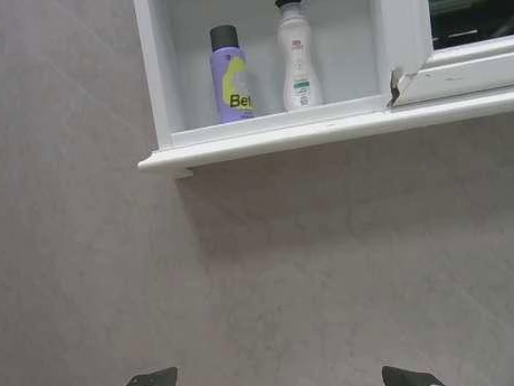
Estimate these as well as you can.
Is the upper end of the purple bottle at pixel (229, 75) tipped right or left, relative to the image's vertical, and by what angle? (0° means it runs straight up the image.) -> 8° left
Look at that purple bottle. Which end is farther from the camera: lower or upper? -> The upper end
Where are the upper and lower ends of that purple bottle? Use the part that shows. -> (222, 26) and (236, 121)
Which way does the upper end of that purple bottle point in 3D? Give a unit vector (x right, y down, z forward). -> (-0.14, -0.98, 0.12)
